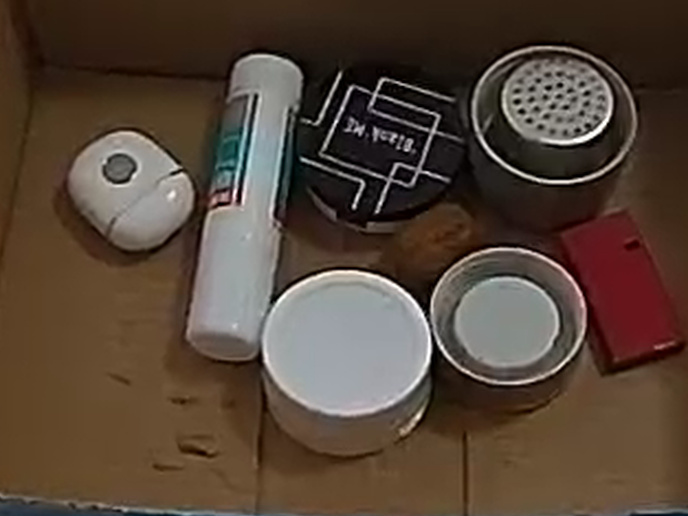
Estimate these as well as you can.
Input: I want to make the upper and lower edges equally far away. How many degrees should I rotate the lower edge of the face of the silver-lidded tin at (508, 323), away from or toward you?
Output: Turn it 25° away from me.
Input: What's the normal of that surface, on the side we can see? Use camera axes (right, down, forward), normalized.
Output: x=0.00, y=-0.46, z=-0.89
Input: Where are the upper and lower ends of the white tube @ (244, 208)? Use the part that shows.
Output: (266, 53) and (223, 362)
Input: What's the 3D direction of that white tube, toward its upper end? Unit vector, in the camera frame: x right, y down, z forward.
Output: x=0.08, y=-0.90, z=0.42
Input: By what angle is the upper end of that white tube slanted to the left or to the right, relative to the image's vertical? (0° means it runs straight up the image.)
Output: 8° right.
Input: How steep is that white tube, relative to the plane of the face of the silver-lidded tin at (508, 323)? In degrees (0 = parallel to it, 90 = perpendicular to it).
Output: 2°.
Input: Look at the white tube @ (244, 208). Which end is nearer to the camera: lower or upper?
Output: Lower.
